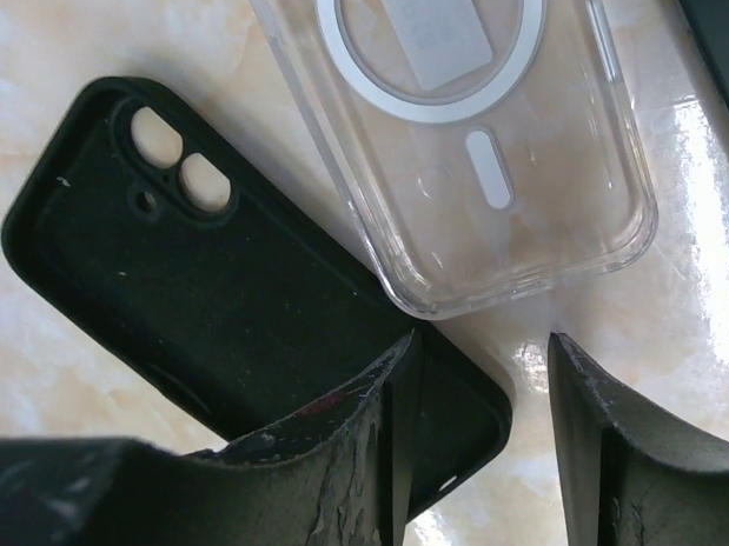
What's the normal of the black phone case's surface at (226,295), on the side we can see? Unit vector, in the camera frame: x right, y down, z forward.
x=-0.35, y=0.34, z=-0.87
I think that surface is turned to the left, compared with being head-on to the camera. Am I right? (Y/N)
Y
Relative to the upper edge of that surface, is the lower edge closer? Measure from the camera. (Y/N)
N
